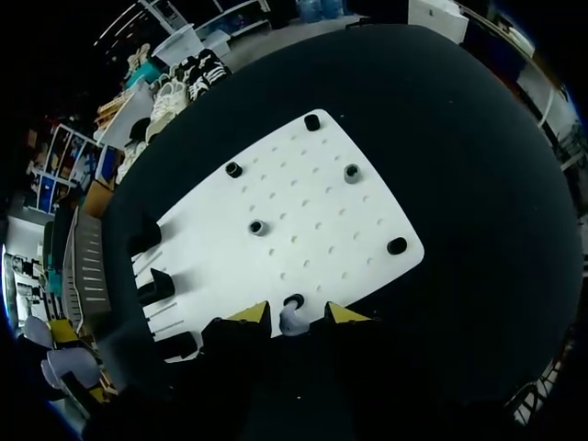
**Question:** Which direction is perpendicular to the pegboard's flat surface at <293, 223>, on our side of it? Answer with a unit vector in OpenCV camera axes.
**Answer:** x=-0.26, y=-0.21, z=-0.94

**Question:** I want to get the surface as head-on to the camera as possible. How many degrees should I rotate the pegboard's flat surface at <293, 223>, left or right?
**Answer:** turn it 16 degrees right

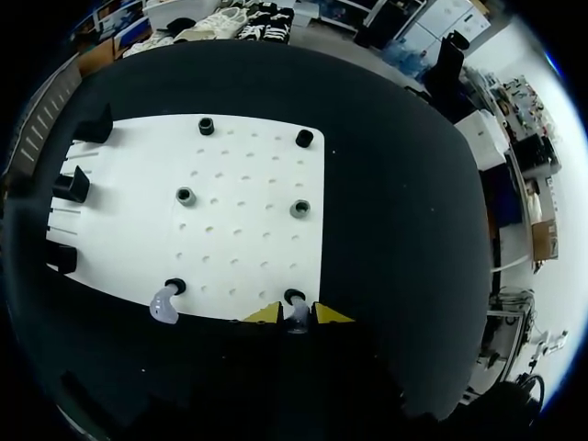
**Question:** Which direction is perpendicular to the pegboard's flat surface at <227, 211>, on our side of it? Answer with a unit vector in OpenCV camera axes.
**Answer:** x=0.24, y=-0.20, z=-0.95

